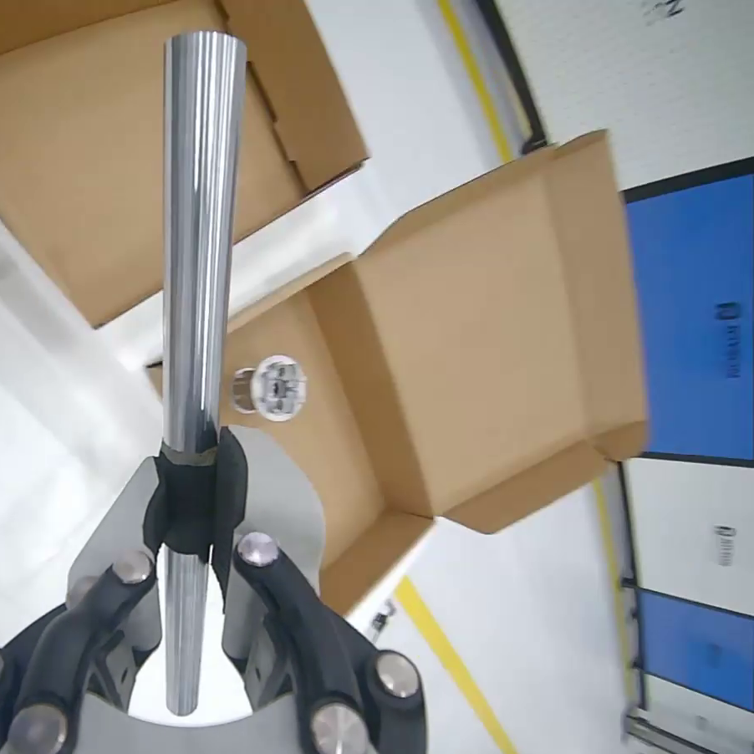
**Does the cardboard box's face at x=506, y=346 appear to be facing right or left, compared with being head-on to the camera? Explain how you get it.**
Normal (right, down, forward): (0.44, 0.26, -0.86)
Result: right

